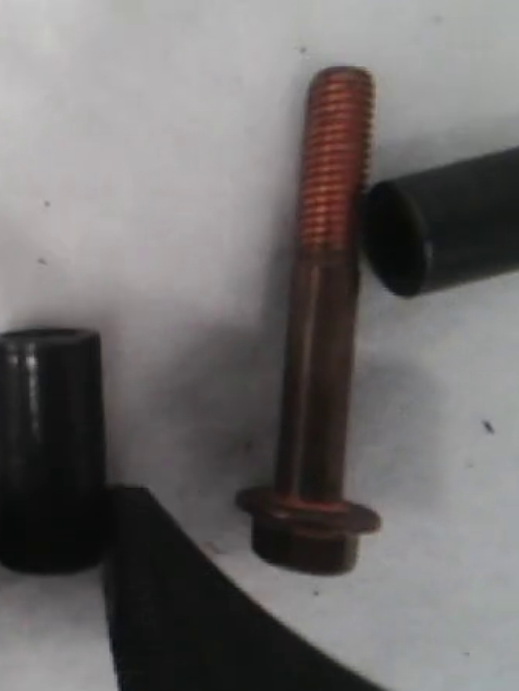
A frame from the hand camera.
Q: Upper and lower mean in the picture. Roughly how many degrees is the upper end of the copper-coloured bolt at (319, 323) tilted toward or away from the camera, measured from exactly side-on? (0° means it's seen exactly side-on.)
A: toward by 1°
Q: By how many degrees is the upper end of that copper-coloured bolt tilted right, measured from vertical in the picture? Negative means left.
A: 4
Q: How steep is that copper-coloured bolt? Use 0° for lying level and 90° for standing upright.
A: 2°
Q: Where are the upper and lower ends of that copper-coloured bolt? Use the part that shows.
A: (340, 67) and (301, 571)
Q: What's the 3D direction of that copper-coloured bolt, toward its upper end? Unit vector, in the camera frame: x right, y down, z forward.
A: [0.07, -1.00, -0.04]
